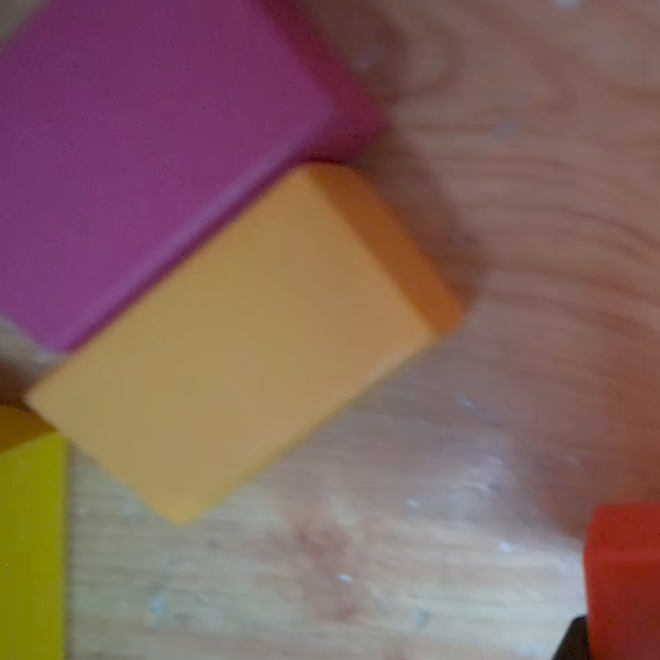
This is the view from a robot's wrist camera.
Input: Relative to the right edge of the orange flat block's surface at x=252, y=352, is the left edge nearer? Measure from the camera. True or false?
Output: false
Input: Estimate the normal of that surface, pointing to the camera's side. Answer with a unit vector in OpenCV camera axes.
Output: x=-0.50, y=0.24, z=-0.83
